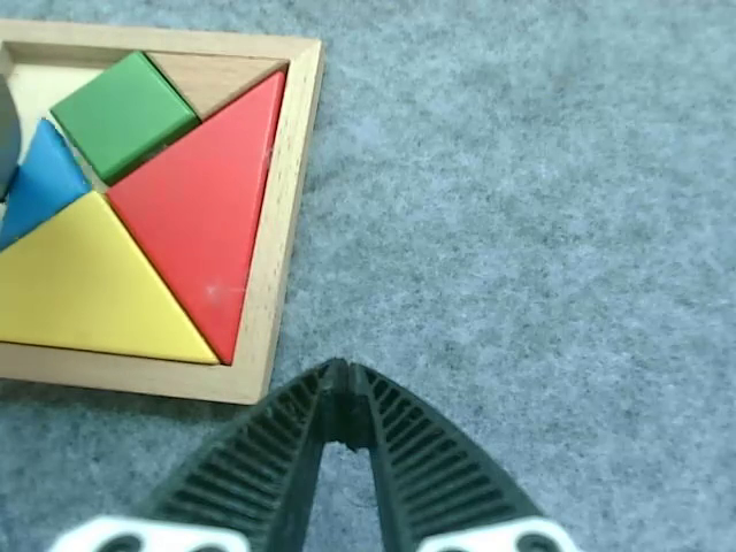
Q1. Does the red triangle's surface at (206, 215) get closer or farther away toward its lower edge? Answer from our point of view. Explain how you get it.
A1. Normal (right, down, forward): x=-0.04, y=-0.28, z=-0.96
Result: closer

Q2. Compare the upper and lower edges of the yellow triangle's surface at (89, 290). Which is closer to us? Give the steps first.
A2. Normal (right, down, forward): x=-0.05, y=-0.27, z=-0.96
Result: the lower edge

